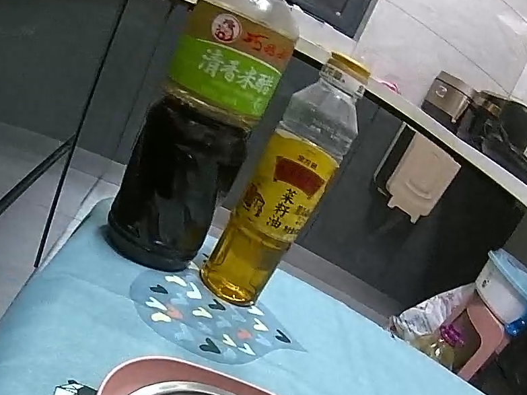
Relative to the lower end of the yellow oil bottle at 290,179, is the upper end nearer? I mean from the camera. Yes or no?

Yes.

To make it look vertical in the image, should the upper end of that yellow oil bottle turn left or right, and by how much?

Turn it 29° left.

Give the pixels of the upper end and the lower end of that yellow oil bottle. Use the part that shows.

353,59 and 222,300

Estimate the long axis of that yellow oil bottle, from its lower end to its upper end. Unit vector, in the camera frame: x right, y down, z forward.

[0.48, -0.85, -0.21]

